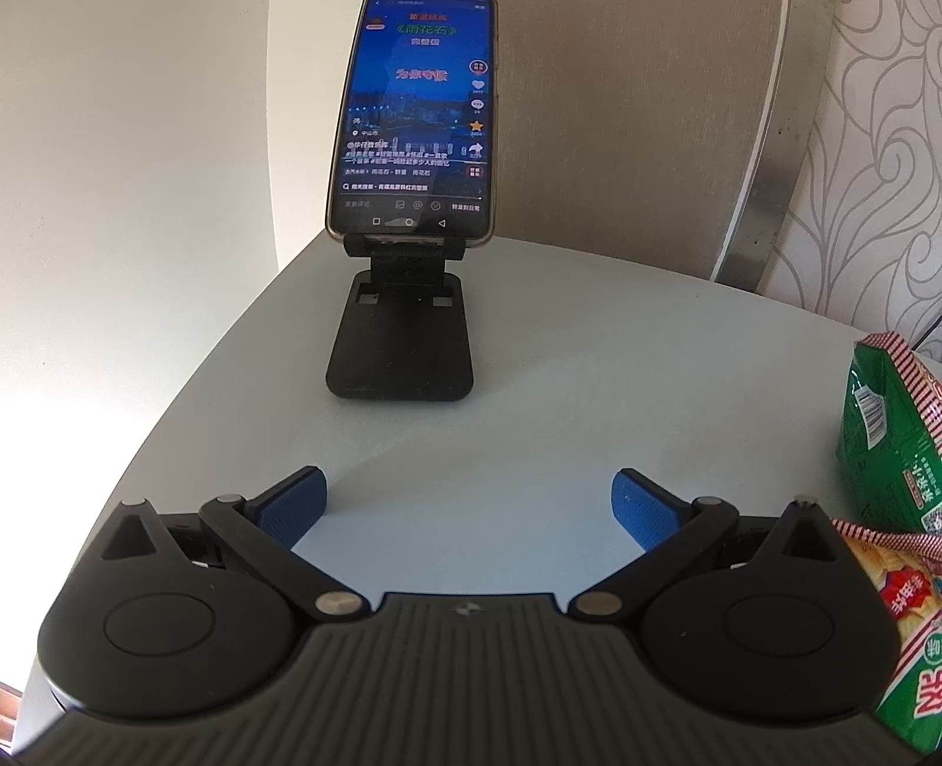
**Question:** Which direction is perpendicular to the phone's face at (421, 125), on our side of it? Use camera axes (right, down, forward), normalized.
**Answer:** (0.13, 0.07, -0.99)

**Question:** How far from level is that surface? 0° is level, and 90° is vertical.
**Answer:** 52 deg

